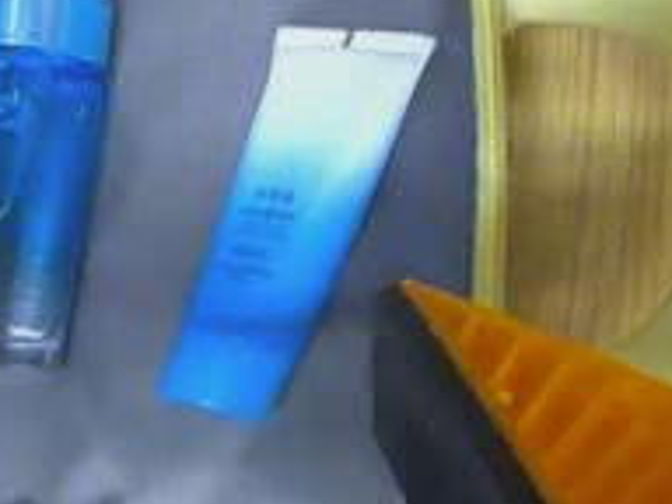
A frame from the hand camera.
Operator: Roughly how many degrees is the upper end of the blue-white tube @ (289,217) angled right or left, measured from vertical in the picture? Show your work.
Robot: Ends: upper (355,18); lower (214,413)
Result: right by 20 deg
